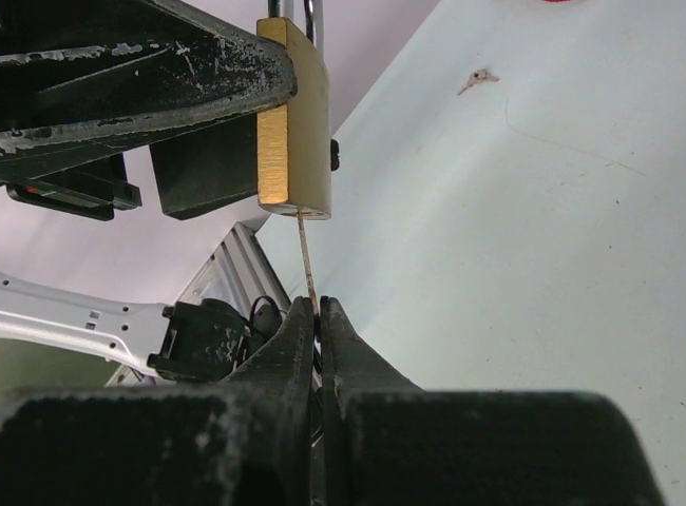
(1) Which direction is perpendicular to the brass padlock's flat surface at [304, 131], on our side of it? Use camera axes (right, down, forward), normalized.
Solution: x=0.93, y=0.04, z=-0.37
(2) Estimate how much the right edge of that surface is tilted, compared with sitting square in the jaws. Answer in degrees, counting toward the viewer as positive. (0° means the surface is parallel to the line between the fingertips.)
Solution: -65
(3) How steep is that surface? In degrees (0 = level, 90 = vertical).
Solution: 68 degrees
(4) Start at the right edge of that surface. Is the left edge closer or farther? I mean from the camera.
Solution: Closer
